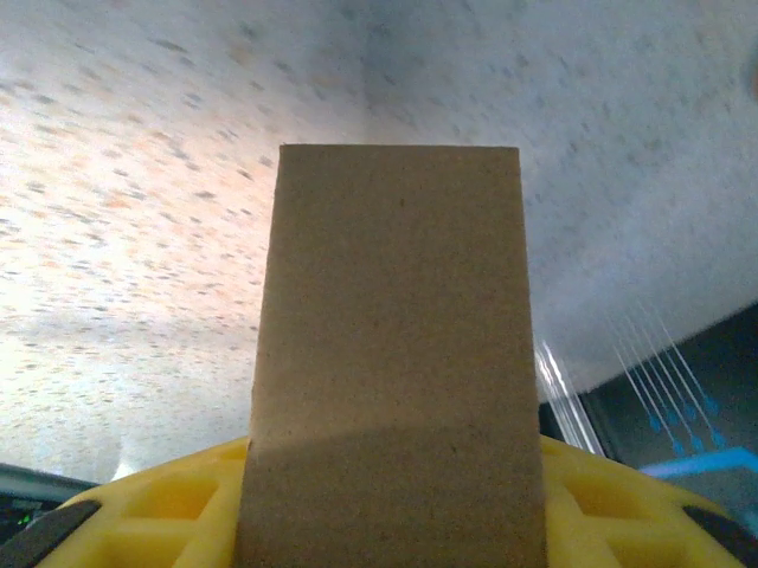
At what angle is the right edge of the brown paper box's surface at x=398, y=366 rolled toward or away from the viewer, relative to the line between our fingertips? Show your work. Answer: Normal (right, down, forward): [0.02, -0.27, -0.96]
Line between the fingertips: [1.00, 0.00, -0.02]
Result: 2° away from the viewer
